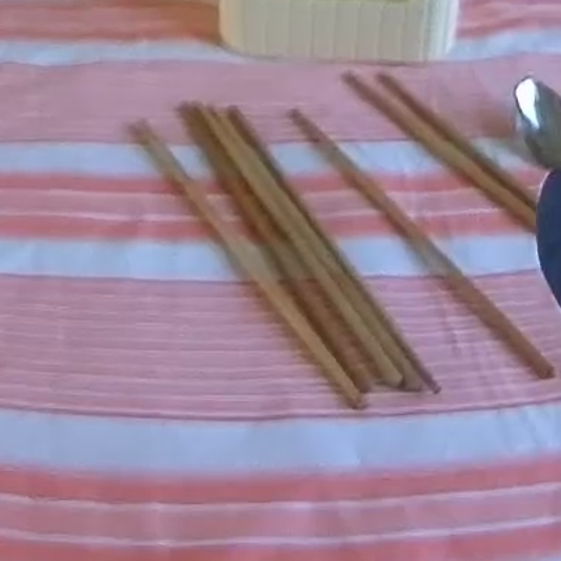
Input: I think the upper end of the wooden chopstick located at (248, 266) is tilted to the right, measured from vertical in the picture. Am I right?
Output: nope
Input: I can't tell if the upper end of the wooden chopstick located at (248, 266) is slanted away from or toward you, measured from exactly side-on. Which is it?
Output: away from me
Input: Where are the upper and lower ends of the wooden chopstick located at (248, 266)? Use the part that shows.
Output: (136, 123) and (363, 405)
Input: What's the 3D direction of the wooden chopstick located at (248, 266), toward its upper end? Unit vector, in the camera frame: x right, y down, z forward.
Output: x=-0.53, y=-0.65, z=0.54
